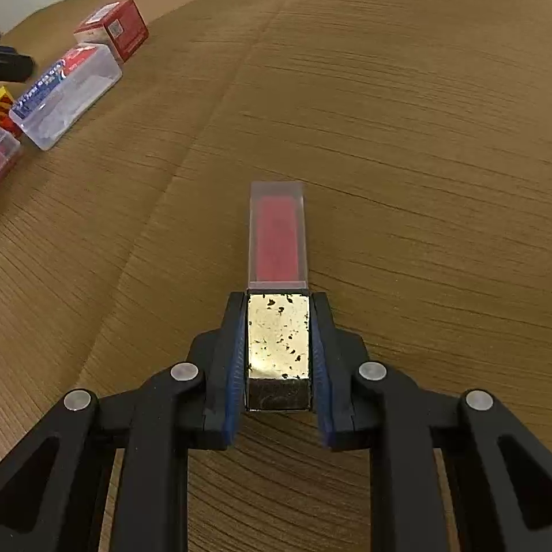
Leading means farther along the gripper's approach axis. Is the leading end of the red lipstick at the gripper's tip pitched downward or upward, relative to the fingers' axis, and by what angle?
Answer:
40 degrees up
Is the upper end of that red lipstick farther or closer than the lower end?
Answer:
Farther
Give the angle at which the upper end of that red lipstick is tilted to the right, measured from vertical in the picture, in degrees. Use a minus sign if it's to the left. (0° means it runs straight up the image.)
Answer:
1
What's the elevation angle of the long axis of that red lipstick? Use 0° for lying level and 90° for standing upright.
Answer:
4 degrees
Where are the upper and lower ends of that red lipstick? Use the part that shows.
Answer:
x=278, y=181 and x=275, y=410
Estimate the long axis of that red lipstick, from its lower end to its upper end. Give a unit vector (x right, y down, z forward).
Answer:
x=0.02, y=-0.91, z=0.42
